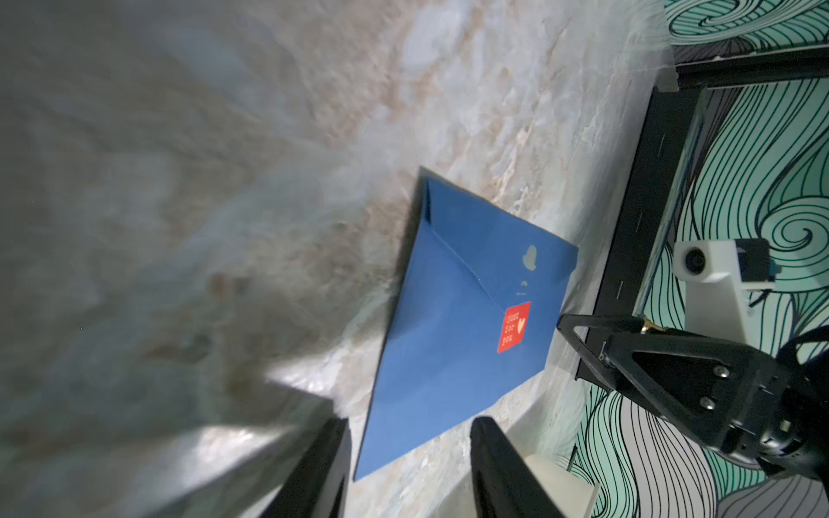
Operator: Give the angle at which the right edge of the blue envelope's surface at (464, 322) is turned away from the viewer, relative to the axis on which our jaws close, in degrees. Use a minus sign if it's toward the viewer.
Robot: 45
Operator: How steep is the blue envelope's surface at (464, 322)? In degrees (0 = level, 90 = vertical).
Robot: 0°
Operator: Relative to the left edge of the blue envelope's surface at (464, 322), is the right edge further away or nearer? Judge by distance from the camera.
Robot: Further away
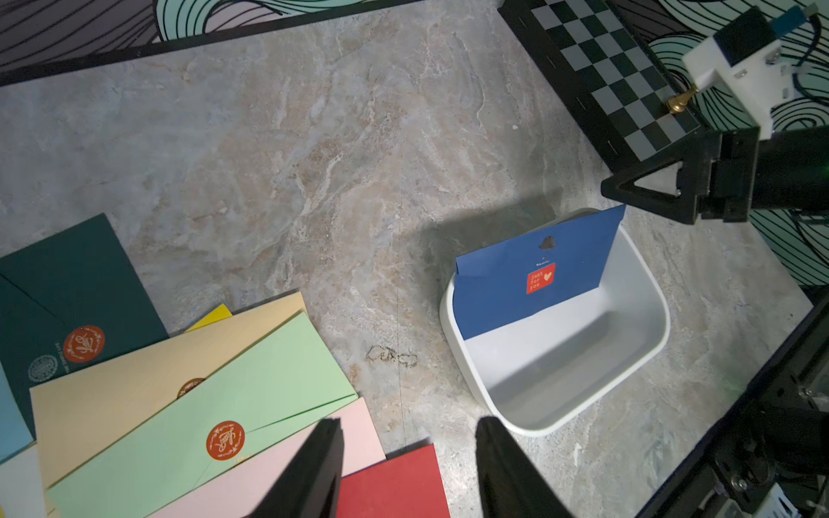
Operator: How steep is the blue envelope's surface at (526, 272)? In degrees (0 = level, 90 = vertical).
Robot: 47°
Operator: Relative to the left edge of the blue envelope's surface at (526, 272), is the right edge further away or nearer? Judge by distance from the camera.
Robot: Further away
